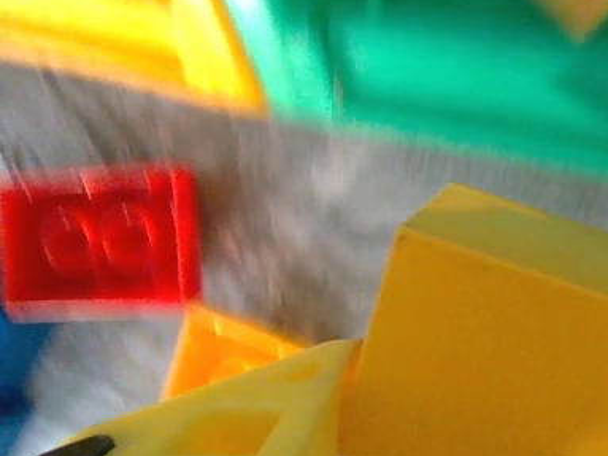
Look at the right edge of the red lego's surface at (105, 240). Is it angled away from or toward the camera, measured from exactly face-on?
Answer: toward the camera
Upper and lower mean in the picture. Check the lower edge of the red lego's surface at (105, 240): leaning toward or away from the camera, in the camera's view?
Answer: away from the camera
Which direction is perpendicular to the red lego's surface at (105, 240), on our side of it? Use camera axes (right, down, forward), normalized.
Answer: [-0.43, 0.16, -0.89]
